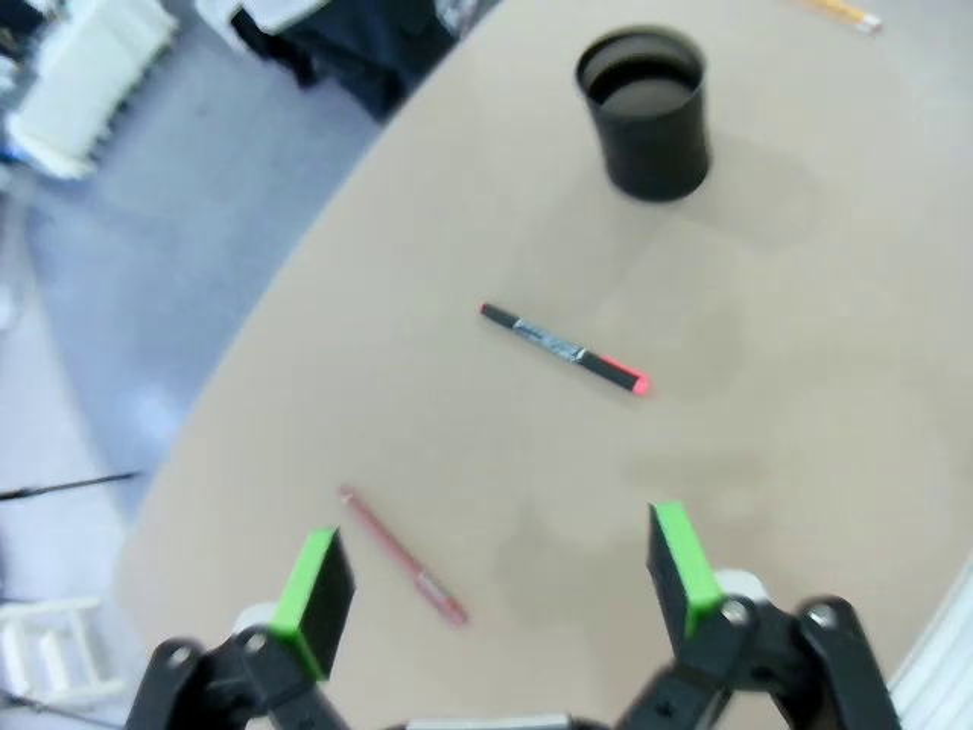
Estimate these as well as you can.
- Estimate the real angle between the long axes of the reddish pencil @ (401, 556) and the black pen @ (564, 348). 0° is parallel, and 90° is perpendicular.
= 11°.
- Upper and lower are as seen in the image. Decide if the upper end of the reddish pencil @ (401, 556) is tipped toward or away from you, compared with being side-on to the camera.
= Away.
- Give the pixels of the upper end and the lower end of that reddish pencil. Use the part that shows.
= (341, 486) and (464, 624)
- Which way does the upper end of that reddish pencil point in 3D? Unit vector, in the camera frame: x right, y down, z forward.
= x=-0.68, y=-0.58, z=0.44
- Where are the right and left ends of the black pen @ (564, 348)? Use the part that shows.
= (648, 389) and (480, 308)
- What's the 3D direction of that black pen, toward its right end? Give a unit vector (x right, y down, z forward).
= x=0.79, y=0.42, z=-0.44
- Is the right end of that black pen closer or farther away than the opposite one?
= Closer.
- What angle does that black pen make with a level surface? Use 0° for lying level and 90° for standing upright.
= 0°.
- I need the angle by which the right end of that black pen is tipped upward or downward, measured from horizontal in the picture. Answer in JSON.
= {"direction": "down", "degrees": 26}
